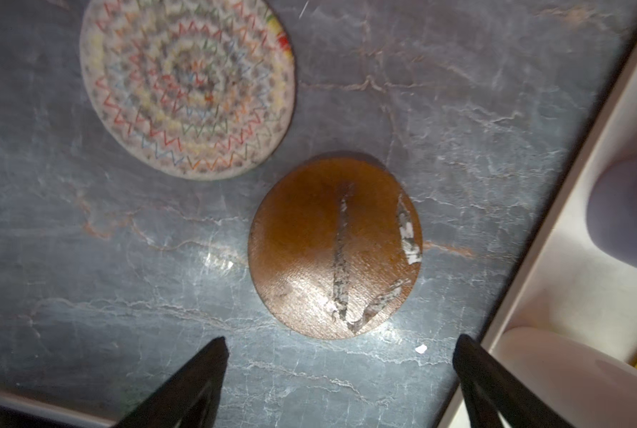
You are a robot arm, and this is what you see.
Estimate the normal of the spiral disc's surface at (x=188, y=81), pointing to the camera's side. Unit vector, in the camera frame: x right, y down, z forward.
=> x=0.07, y=0.13, z=-0.99
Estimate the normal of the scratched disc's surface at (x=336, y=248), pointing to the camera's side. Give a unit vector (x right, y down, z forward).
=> x=0.07, y=0.18, z=-0.98
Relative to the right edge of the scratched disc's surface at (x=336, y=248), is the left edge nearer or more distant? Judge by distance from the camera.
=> nearer
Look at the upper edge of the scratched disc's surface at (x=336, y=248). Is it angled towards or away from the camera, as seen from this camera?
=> towards
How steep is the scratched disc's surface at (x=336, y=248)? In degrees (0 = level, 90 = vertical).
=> 1 degree
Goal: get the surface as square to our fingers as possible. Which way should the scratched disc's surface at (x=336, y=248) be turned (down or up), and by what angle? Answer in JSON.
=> {"turn": "down", "degrees": 17}
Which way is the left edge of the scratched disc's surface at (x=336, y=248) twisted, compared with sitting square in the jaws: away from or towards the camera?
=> towards
